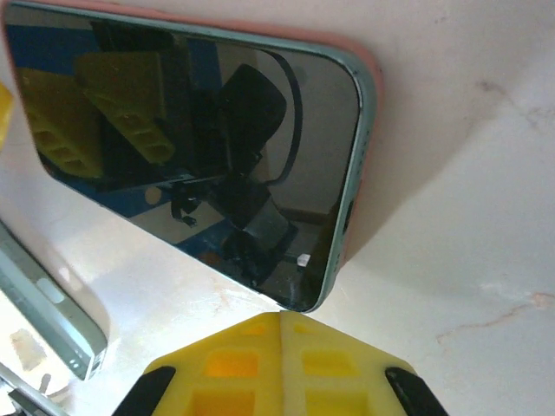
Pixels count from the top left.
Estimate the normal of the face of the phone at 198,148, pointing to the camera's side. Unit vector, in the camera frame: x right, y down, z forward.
[-0.49, 0.36, -0.79]

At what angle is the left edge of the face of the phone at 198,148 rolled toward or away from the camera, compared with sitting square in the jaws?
Away from the camera by 29 degrees.

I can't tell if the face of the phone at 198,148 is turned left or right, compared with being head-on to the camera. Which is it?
Left.

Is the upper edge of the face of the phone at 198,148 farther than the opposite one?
No.

